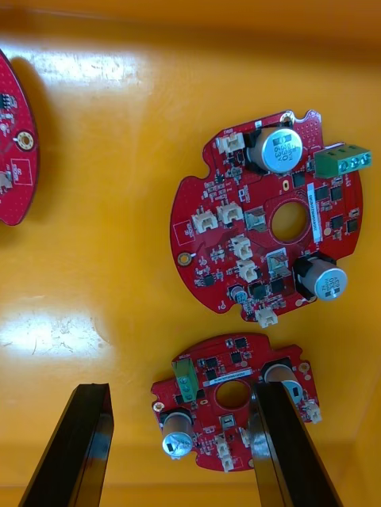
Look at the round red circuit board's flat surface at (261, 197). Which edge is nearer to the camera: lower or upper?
upper
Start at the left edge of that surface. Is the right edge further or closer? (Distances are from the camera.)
further
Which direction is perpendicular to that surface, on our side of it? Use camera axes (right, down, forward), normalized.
x=0.24, y=0.33, z=-0.91
